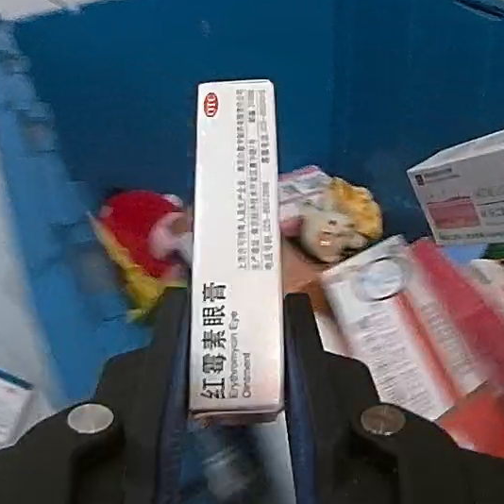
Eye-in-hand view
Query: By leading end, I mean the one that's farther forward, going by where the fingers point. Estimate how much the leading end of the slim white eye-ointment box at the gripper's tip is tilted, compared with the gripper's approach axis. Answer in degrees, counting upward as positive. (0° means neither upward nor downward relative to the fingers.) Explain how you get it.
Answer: Ends: upper (234, 80); lower (242, 421)
Axis, lower to upper (right, down, forward): [-0.03, -0.92, 0.38]
Fingers: [-0.05, -0.41, 0.91]
Result: 43
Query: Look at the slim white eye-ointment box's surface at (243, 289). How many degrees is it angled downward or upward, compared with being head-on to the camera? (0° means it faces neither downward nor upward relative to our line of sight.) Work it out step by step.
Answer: Normal (right, down, forward): [0.10, -0.38, -0.92]
Result: upward by 19 deg
